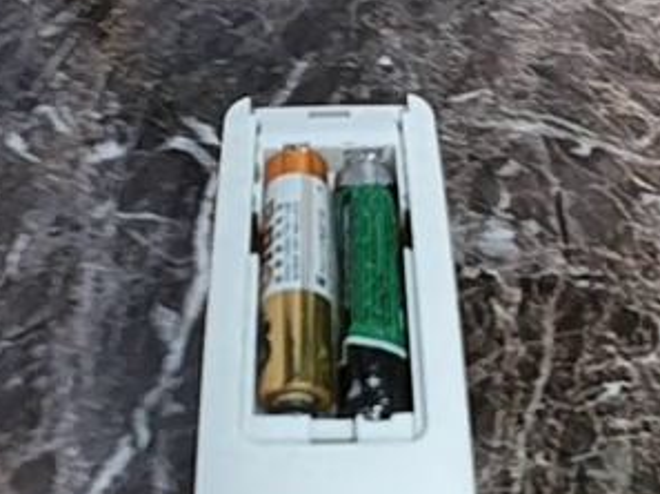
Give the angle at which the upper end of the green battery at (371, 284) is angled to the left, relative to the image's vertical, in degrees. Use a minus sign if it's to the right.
2

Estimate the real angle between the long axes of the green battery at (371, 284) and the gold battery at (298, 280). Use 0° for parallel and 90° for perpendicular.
2 degrees

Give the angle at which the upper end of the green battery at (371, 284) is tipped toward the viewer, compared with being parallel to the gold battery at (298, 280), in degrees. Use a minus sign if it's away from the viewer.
-1

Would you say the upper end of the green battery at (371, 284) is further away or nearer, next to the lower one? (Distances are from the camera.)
further away

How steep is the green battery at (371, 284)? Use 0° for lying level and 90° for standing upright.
5 degrees

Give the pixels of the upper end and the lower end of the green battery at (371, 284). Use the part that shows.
(366, 151) and (375, 417)

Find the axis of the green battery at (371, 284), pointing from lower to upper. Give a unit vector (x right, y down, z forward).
x=0.00, y=-0.81, z=0.58

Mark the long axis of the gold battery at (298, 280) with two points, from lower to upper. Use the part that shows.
(300, 413) and (296, 147)

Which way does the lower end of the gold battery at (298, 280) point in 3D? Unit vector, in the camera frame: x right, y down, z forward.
x=0.04, y=0.82, z=-0.57

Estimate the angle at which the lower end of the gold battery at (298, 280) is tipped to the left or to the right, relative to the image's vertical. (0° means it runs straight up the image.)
1 degree right

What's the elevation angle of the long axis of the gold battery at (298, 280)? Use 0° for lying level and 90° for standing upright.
4 degrees

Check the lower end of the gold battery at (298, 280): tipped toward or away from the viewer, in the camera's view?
toward

